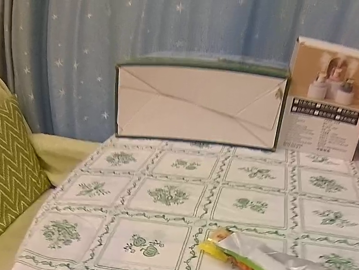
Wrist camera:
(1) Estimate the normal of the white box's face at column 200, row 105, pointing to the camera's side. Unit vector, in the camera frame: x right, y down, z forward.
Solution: [-0.25, 0.26, -0.93]
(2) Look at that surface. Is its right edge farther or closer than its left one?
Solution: closer
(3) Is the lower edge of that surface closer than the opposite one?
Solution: nope
